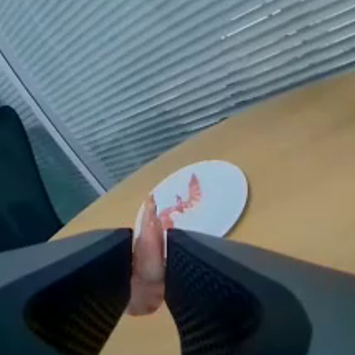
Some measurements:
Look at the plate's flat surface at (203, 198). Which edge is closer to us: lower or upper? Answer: The lower edge.
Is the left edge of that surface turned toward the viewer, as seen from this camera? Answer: No.
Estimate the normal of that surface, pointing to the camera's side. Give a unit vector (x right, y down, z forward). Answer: [-0.50, -0.67, -0.55]
